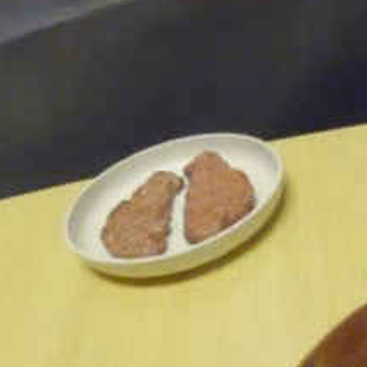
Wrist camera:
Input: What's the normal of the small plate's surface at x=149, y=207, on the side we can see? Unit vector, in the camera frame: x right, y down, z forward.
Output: x=-0.36, y=-0.79, z=-0.49
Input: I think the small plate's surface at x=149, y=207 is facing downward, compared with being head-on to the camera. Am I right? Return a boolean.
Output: false
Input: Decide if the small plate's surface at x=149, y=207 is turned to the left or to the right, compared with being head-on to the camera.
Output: left
